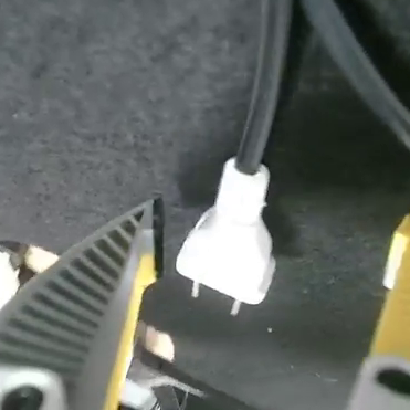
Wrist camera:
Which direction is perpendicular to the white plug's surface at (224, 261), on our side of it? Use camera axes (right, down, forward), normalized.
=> (-0.23, 0.26, -0.94)
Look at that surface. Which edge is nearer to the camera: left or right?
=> Right
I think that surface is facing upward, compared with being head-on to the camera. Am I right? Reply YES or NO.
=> NO
